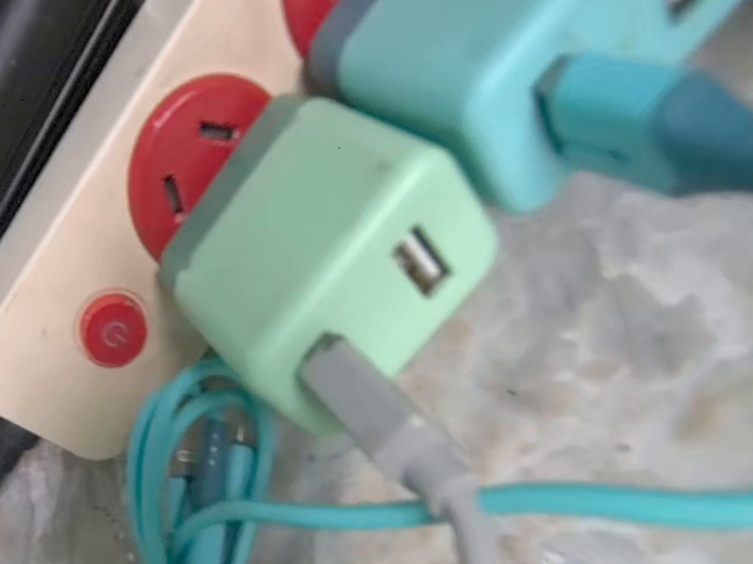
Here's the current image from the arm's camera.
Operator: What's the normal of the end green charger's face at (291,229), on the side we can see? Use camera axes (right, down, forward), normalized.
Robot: [-0.31, -0.40, -0.86]
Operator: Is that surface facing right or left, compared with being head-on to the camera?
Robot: left
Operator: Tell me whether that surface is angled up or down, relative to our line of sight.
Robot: up
